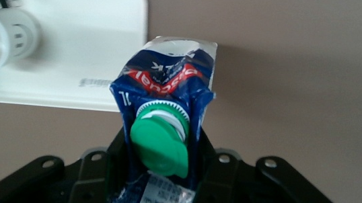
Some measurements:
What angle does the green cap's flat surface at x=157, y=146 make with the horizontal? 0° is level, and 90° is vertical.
23 degrees
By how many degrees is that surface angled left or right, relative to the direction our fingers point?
27 degrees left
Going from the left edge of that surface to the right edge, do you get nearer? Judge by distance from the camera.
yes
